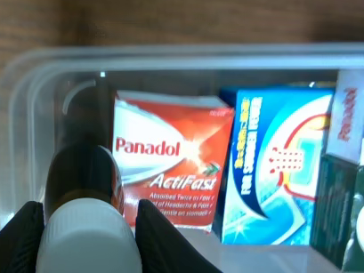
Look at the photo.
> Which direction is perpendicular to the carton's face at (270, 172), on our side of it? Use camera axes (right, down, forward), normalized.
[0.33, 0.24, -0.91]
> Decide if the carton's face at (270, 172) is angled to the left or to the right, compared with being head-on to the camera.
to the right
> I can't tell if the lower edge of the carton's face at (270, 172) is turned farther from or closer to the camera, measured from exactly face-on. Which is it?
farther from the camera
